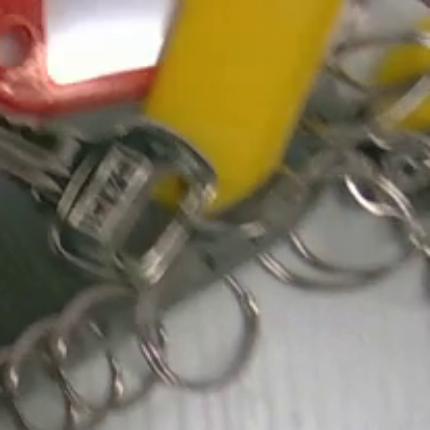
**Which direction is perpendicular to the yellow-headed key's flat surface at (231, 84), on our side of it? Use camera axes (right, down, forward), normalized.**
(0.03, -0.05, -1.00)

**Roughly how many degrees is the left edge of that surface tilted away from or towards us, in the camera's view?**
Towards by 1°.

